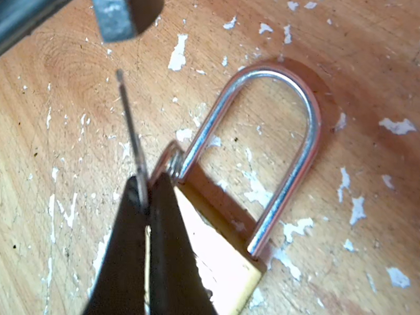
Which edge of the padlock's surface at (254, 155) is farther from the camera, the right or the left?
Left
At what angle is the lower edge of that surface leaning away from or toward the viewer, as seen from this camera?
4 degrees away
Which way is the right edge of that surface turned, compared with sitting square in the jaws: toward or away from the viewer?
Toward
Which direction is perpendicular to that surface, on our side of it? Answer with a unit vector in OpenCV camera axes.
(-0.34, 0.08, -0.94)
